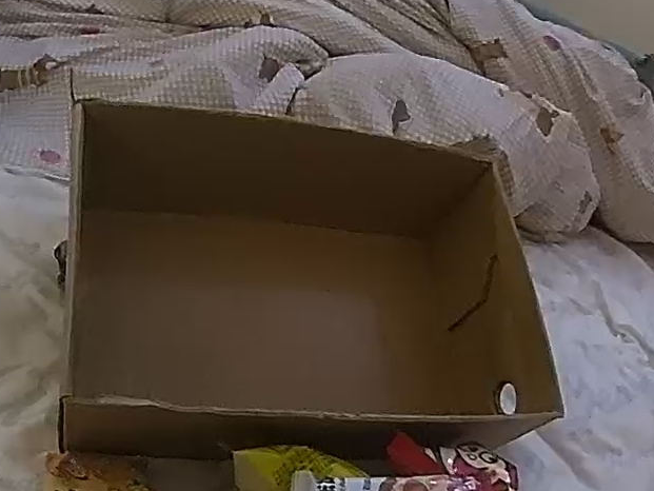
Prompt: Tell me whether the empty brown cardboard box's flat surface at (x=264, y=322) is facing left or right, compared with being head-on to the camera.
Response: Right.

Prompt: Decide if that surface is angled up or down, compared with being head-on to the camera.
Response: Up.

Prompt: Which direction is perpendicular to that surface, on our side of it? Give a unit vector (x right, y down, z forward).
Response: [0.35, -0.56, -0.75]

